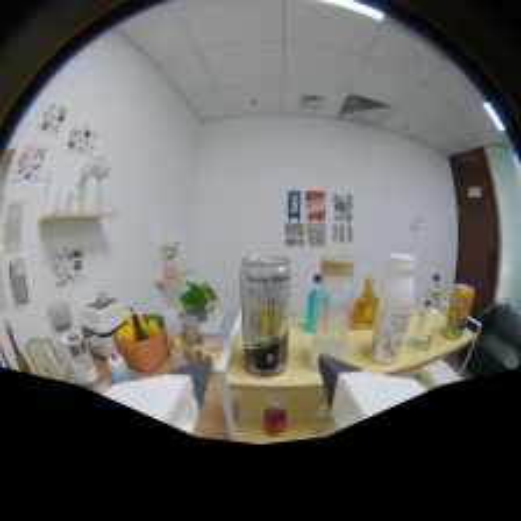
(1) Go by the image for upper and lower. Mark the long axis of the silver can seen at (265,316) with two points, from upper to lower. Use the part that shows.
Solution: (266,256) and (263,375)
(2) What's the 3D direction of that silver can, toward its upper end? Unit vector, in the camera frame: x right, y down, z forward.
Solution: x=0.01, y=-0.99, z=-0.16
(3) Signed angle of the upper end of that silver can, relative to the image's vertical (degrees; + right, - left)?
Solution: 1
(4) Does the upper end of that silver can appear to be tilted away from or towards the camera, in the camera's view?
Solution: towards
